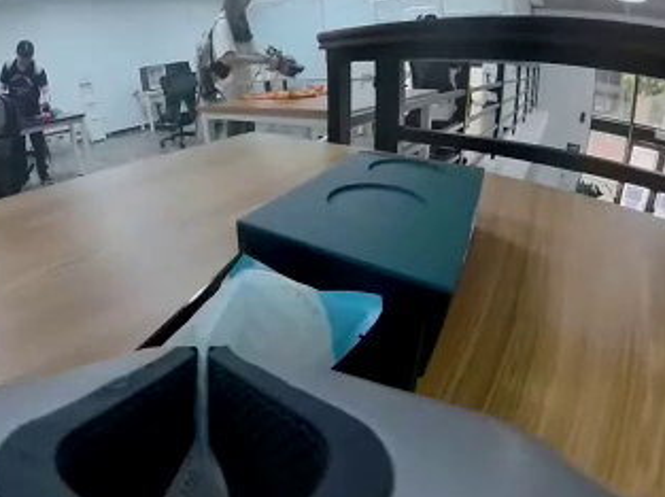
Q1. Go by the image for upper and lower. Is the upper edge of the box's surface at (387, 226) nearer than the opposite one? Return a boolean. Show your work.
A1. Normal (right, down, forward): [0.06, -0.85, -0.53]
Result: false

